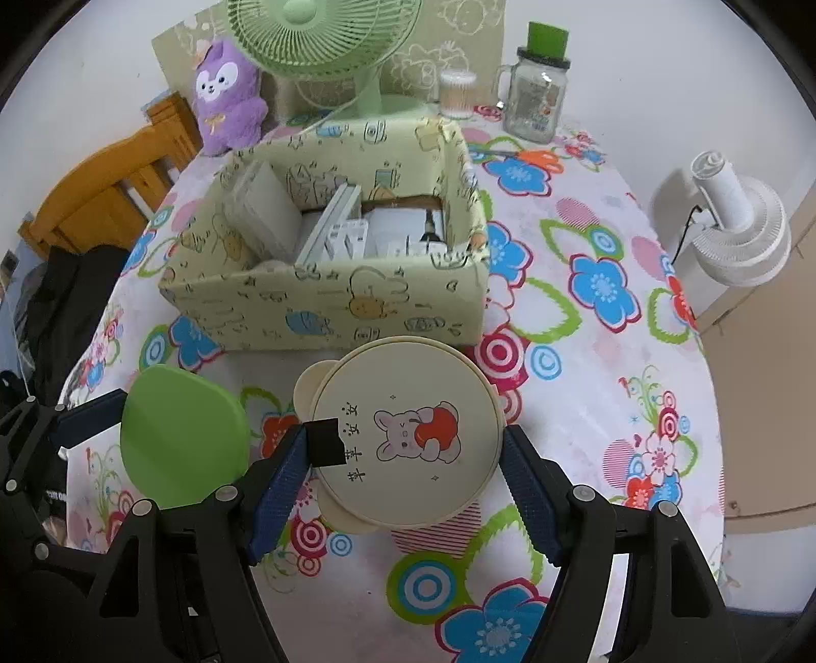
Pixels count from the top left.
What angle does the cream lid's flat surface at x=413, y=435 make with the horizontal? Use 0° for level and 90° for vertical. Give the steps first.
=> Normal (right, down, forward): [0.01, -0.28, -0.96]
Up: [-0.04, -0.46, -0.89]
Result: 11 degrees
